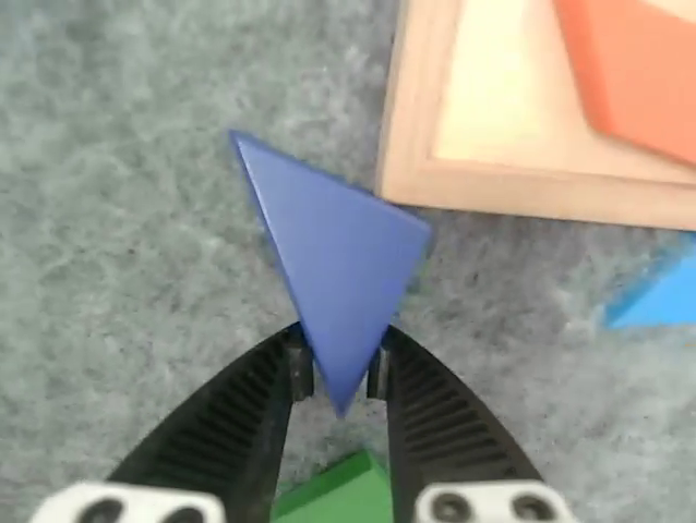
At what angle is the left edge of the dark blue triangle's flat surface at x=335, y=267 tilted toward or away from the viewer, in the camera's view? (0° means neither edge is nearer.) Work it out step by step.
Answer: Normal (right, down, forward): (0.16, 0.25, -0.95)
Result: toward by 8°
